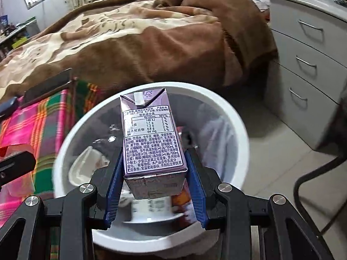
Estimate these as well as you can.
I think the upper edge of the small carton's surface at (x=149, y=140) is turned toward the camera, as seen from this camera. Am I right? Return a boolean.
False
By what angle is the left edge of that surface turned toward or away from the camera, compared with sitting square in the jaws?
Away by 5 degrees.
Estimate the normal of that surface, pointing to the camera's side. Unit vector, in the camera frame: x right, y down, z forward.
(0.01, -0.56, -0.83)
